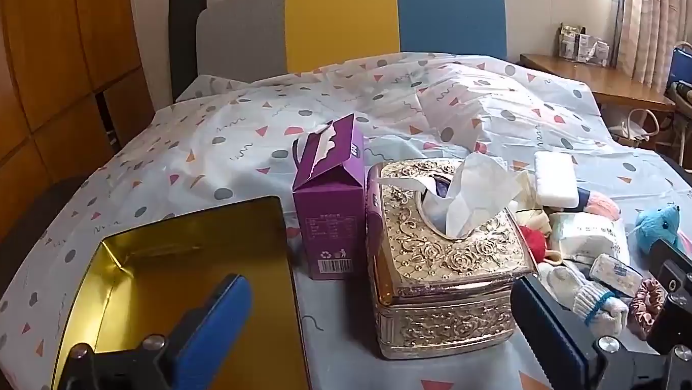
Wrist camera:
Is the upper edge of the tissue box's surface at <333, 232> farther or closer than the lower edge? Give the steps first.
Normal (right, down, forward): [-0.02, 0.58, -0.81]
Result: closer

